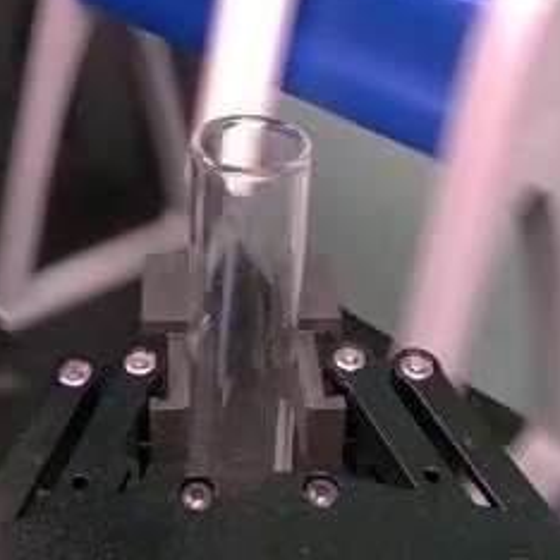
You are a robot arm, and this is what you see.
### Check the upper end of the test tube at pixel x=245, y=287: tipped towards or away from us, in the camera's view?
towards

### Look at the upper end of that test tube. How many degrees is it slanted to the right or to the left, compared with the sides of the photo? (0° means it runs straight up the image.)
1 deg right

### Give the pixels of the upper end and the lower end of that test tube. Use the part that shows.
x=249, y=115 and x=241, y=477

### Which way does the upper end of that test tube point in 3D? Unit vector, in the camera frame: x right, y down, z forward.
[0.04, -0.92, -0.39]

